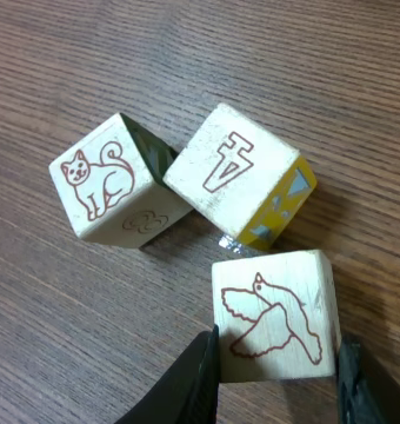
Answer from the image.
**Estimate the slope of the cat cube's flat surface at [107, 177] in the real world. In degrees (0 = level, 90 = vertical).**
0 deg

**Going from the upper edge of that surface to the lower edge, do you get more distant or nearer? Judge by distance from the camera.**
nearer

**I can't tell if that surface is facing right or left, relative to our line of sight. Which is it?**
left

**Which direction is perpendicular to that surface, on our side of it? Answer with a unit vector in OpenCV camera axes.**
[-0.44, -0.18, -0.88]

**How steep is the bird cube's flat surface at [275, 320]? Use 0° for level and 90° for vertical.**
1 deg

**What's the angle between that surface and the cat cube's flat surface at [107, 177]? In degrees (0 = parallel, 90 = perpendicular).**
1 deg

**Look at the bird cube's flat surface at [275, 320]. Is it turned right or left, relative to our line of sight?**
left

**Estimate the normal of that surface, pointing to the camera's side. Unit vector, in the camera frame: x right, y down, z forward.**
[-0.45, -0.19, -0.87]

